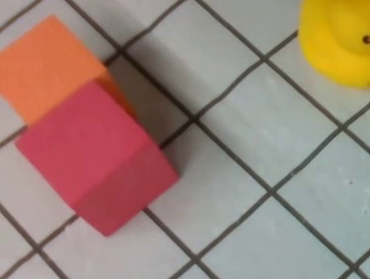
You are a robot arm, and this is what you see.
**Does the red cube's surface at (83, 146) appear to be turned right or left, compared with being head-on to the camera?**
left

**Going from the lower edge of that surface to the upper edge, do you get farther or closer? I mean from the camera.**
farther

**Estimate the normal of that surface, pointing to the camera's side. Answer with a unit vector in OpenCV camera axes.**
x=-0.27, y=-0.39, z=-0.88

